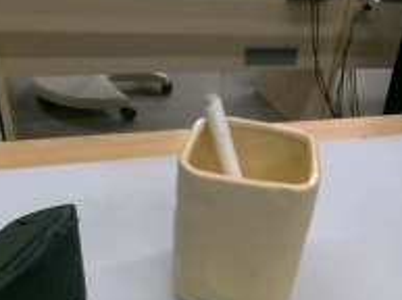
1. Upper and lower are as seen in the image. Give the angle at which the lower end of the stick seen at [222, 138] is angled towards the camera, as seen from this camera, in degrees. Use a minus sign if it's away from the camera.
7
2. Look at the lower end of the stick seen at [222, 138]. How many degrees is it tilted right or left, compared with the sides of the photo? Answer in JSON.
{"direction": "right", "degrees": 16}
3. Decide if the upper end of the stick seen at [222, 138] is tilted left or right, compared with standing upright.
left
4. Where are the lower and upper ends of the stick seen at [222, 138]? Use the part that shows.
[234, 179] and [209, 95]
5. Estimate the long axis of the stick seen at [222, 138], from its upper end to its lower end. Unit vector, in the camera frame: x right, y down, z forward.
[0.27, 0.96, -0.11]
